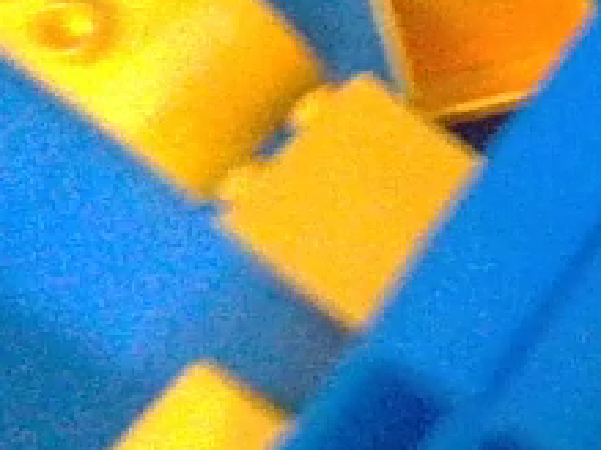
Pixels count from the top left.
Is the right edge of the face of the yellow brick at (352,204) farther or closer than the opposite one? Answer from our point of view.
Closer

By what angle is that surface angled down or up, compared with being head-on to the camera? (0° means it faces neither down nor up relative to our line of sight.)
Up by 18°

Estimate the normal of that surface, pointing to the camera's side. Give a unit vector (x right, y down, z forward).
(-0.24, -0.28, -0.93)

